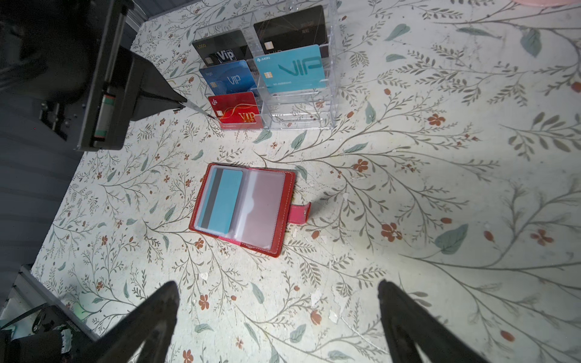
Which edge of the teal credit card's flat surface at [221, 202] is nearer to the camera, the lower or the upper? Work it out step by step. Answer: Normal (right, down, forward): [-0.30, -0.30, -0.91]
Result: the lower edge
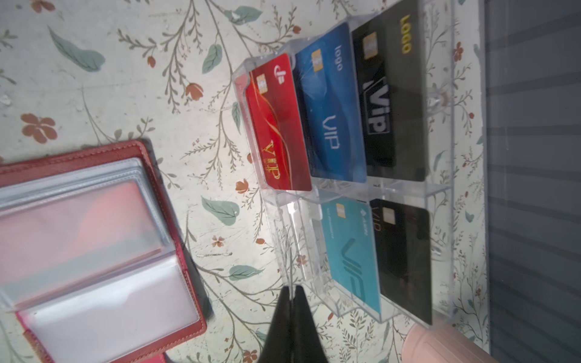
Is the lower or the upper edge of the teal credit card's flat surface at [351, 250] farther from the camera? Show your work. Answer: Normal (right, down, forward): [-0.83, 0.31, -0.46]
Result: the lower edge
